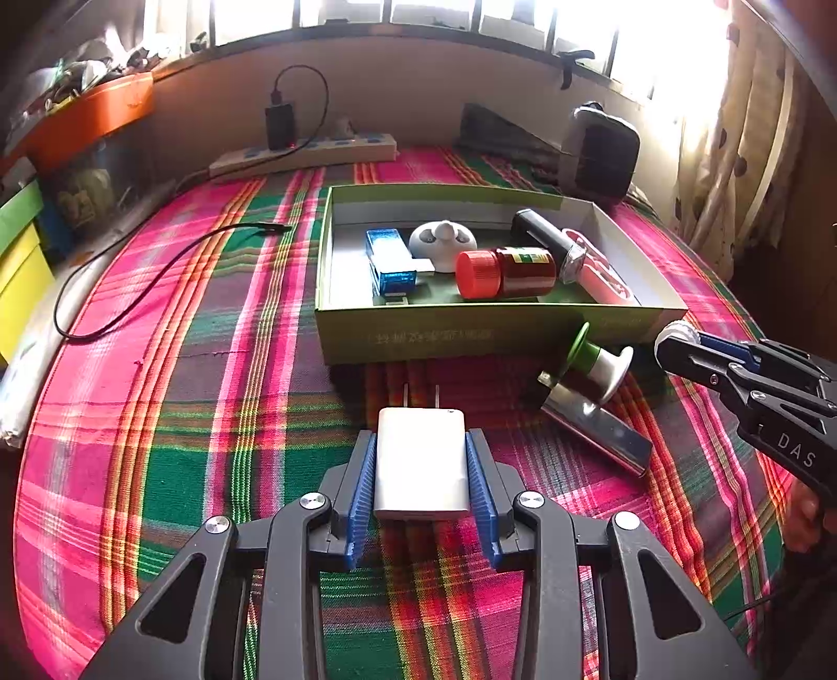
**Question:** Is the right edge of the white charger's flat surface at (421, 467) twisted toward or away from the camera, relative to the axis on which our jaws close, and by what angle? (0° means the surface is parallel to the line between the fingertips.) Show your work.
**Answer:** Normal (right, down, forward): x=0.09, y=-0.66, z=-0.75
Line between the fingertips: x=1.00, y=0.01, z=0.01
Result: away from the camera by 4°

